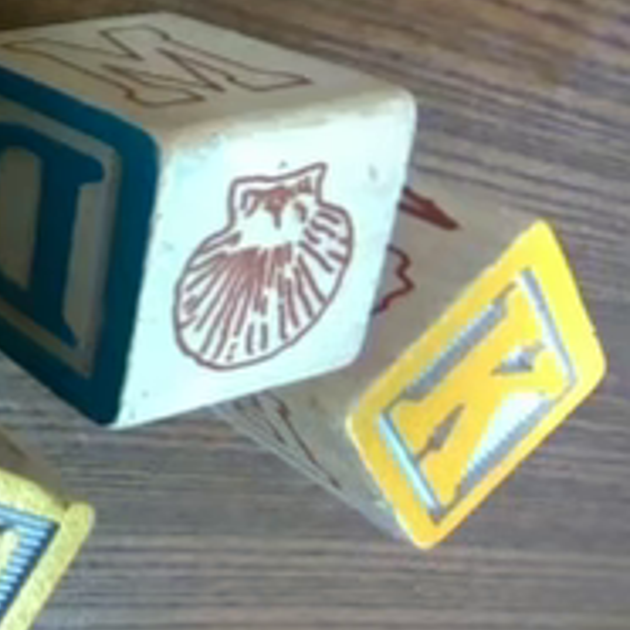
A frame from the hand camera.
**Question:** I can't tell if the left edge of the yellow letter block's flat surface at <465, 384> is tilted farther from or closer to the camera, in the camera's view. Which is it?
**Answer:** closer

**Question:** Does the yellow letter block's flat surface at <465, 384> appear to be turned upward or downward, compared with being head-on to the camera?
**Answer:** down

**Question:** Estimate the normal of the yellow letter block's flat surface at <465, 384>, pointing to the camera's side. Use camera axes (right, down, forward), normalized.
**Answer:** x=0.74, y=0.44, z=-0.50

